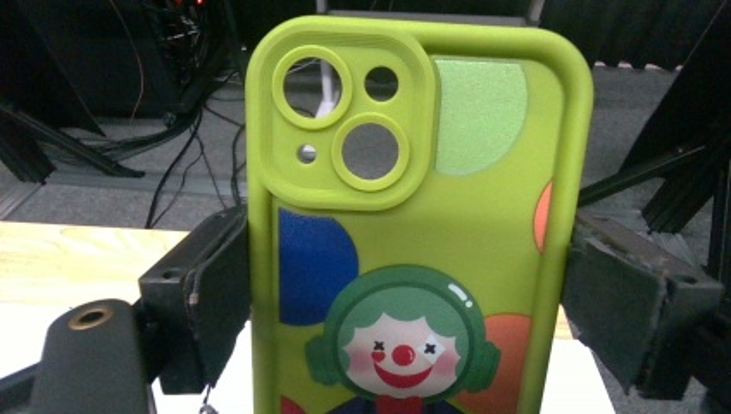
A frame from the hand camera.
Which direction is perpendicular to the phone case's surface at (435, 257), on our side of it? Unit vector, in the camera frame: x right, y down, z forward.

[-0.01, 0.18, -0.98]

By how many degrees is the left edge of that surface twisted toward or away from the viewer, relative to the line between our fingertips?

1° away.

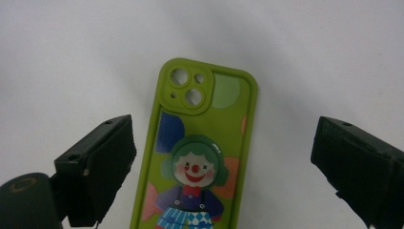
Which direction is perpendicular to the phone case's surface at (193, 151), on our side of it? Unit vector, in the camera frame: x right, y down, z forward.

[0.08, -0.05, -1.00]

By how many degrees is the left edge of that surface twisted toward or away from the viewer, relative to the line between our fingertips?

4° toward.

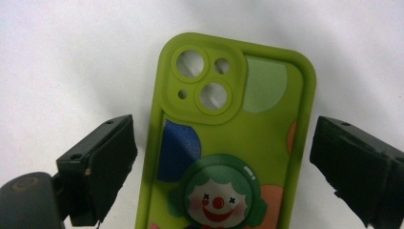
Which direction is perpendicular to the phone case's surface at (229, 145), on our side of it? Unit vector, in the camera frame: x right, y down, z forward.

[0.04, 0.09, -1.00]

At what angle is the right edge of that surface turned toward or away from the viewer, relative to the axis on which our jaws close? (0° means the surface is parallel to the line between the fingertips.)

2° away.

